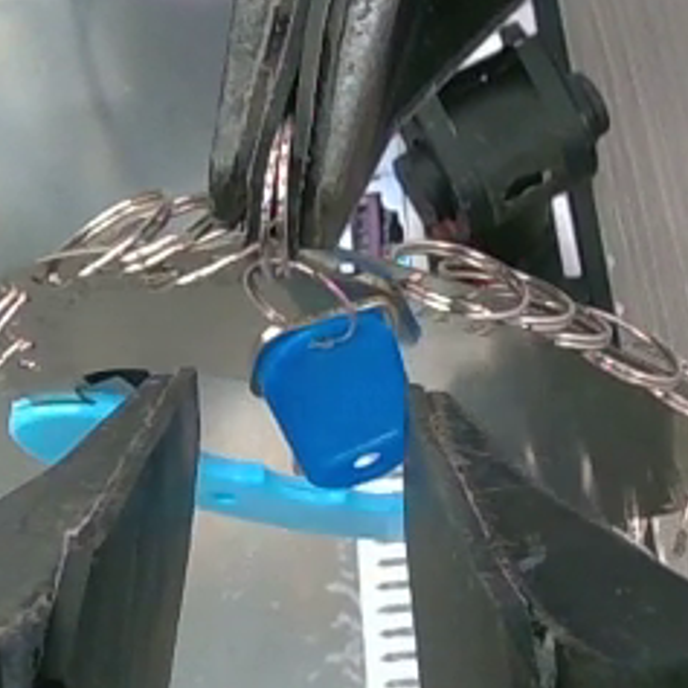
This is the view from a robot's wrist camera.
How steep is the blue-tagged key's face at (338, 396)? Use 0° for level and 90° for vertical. 45°
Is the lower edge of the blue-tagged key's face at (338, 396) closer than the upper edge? no
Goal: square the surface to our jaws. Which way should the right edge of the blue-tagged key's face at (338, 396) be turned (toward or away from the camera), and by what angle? 0°
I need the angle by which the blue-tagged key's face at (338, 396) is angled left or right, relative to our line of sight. right by 1°
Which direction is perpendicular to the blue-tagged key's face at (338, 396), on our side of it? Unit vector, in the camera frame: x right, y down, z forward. [0.02, 0.33, -0.94]
